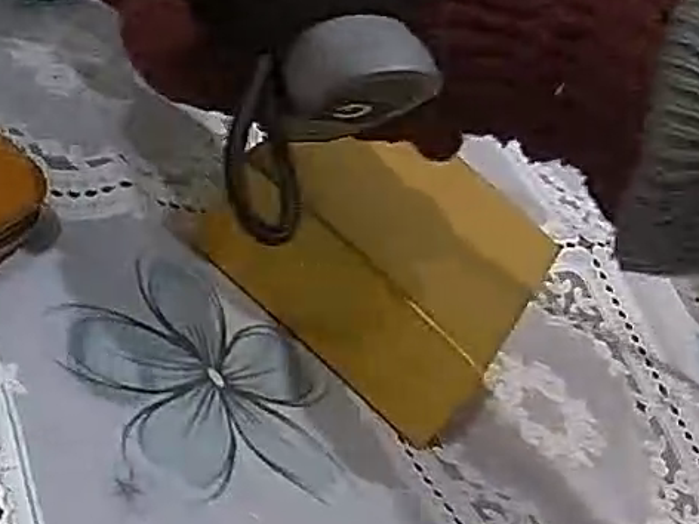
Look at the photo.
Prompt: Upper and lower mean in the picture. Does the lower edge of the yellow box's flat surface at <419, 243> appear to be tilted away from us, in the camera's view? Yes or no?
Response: No.

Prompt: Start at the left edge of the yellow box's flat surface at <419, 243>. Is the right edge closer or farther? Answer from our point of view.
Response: Farther.

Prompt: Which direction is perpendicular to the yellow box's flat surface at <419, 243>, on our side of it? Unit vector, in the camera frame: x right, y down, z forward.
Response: x=0.49, y=-0.66, z=-0.57

